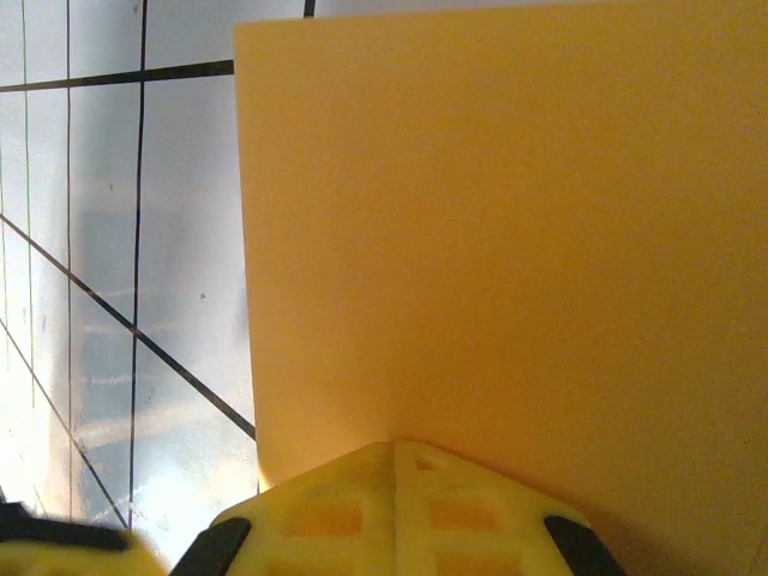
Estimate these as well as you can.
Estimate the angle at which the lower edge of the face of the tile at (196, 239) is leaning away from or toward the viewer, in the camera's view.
Away by 1 deg.
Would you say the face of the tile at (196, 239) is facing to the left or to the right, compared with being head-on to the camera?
Left.
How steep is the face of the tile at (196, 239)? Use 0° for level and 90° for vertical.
0 deg.
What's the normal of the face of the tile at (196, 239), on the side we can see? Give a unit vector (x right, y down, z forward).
(-0.69, 0.06, -0.73)
